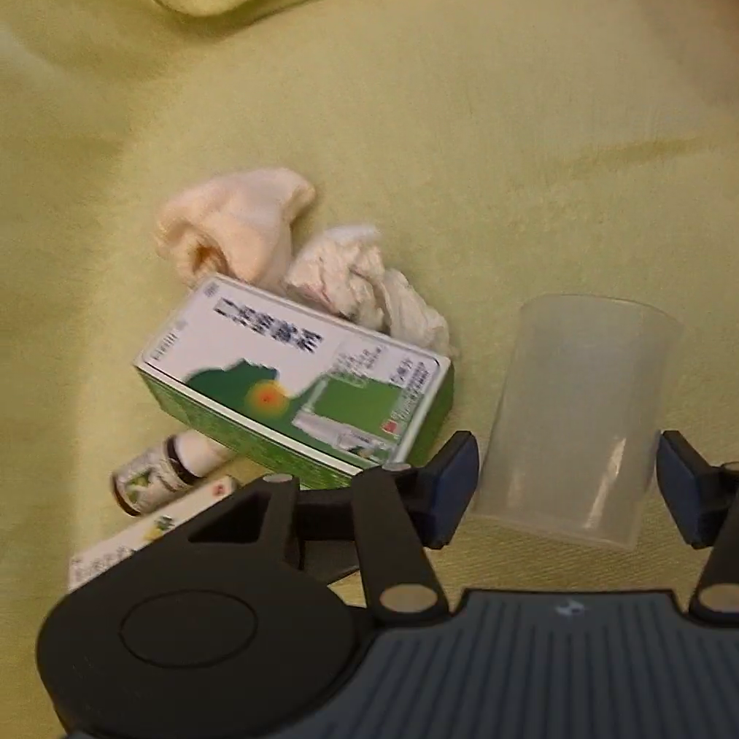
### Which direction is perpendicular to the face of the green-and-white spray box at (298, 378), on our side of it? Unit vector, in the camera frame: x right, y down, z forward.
[-0.21, -0.45, -0.87]

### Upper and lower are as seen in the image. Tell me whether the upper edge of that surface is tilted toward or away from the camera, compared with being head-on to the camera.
away

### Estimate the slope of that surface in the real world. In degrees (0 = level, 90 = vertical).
12°

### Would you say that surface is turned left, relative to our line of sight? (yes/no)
yes

